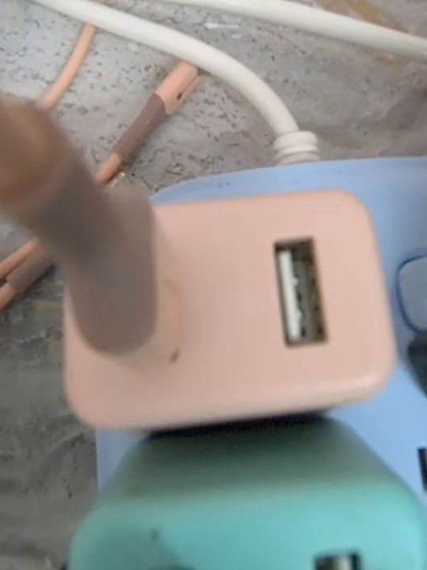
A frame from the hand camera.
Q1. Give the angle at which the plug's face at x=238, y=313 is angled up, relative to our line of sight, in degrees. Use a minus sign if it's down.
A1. 6

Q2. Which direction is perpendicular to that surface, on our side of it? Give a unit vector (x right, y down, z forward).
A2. x=-0.02, y=-0.15, z=-0.99

